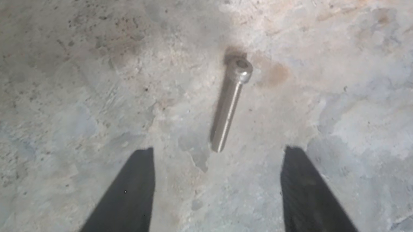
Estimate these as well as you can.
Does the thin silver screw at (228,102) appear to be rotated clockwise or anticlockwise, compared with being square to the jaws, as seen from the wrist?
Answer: clockwise
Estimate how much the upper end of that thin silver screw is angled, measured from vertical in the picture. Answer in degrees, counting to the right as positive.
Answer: 16
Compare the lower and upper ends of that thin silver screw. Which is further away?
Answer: the lower end
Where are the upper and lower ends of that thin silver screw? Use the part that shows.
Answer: (241,57) and (214,151)
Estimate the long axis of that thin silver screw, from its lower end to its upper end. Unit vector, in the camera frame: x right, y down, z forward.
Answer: x=0.22, y=-0.71, z=-0.67
